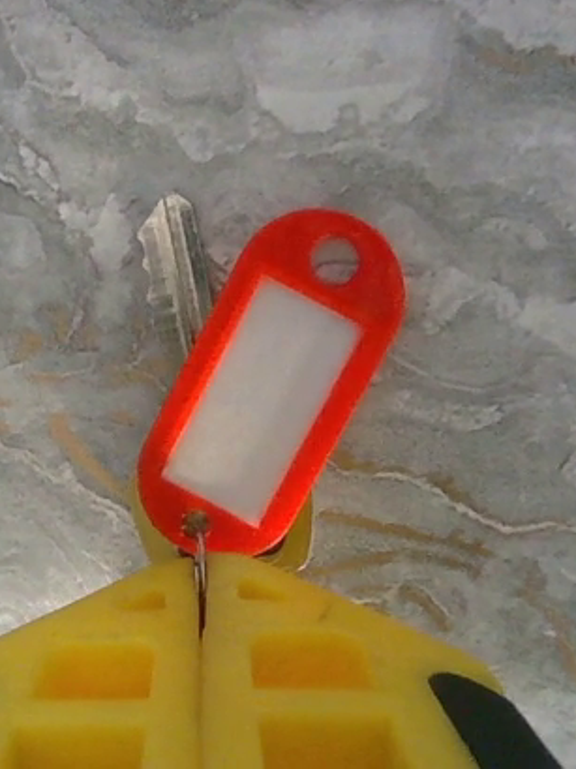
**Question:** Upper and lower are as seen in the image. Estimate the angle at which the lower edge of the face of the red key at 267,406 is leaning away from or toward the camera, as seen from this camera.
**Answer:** 13 deg away.

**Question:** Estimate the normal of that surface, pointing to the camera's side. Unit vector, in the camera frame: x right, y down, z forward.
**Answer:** (-0.03, 0.19, -0.98)

